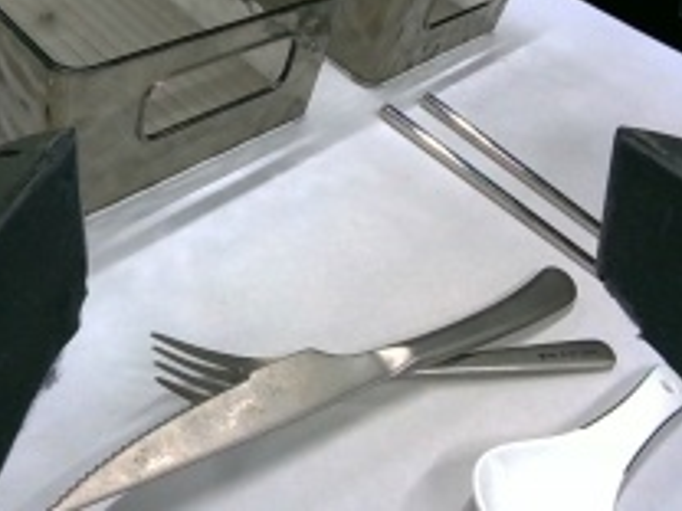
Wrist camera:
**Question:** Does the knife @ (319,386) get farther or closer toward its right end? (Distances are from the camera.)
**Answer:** Farther

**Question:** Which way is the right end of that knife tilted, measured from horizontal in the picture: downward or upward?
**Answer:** Up

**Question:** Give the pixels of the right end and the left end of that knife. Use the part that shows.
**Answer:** (576,287) and (46,489)

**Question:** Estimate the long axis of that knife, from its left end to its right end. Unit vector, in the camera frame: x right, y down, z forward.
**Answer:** [0.77, -0.20, 0.61]

